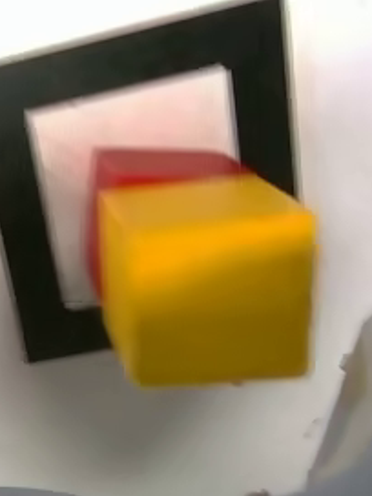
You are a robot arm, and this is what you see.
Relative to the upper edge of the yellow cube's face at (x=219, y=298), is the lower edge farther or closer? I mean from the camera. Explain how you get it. Normal (right, down, forward): x=0.24, y=0.35, z=-0.91
Result: Farther
